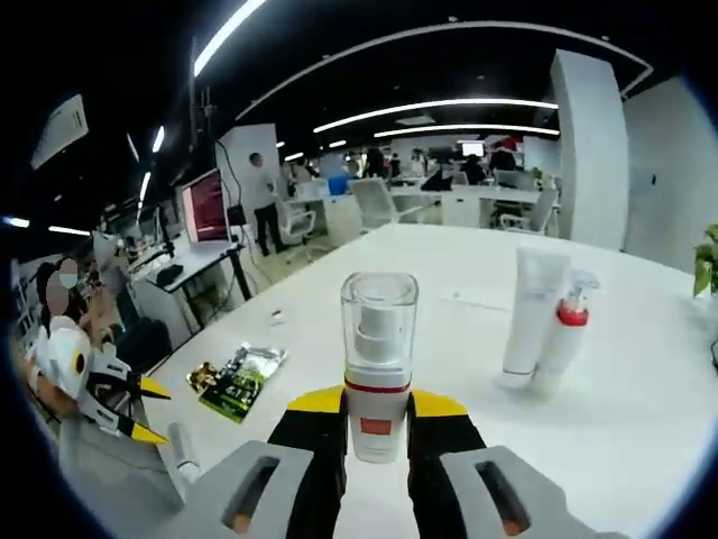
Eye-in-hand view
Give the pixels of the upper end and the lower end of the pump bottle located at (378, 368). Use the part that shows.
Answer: (378, 272) and (376, 463)
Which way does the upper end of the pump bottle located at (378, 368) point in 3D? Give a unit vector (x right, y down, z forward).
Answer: x=-0.02, y=-0.98, z=-0.21
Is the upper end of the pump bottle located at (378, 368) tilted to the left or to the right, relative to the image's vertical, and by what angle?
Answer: 1 degree to the right
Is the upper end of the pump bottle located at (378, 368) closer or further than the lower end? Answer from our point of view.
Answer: closer
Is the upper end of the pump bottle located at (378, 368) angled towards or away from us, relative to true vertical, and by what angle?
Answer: 11 degrees away from us
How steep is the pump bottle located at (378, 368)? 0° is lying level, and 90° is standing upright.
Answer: 77 degrees
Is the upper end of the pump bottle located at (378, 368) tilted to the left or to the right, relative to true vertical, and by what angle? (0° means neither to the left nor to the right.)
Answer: 8 degrees to the right
